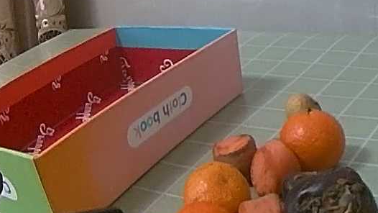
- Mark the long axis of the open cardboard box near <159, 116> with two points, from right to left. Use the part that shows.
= <193, 92> and <126, 141>
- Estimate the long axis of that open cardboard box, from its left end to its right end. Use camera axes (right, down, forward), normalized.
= (0.60, -0.40, 0.69)
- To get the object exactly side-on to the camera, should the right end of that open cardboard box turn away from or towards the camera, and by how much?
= turn it 41 degrees towards the camera
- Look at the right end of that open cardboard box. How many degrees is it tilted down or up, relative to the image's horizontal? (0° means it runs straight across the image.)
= 36 degrees up
